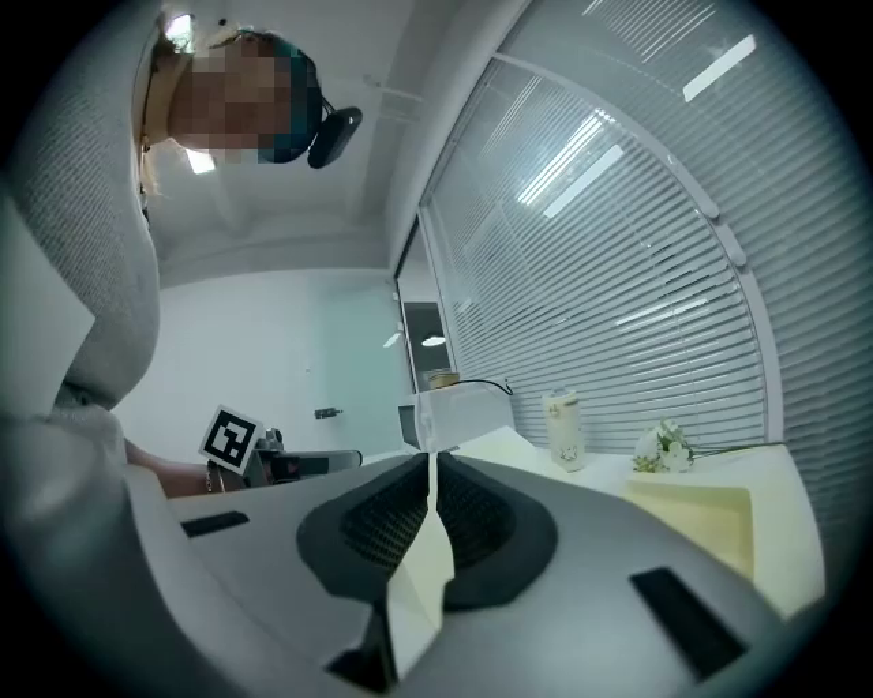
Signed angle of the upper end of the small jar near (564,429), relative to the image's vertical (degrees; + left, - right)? 8
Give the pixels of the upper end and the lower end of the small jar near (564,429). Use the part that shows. (558,389) and (569,471)
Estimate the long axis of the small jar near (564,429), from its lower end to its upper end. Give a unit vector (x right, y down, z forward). (-0.18, -0.97, 0.15)
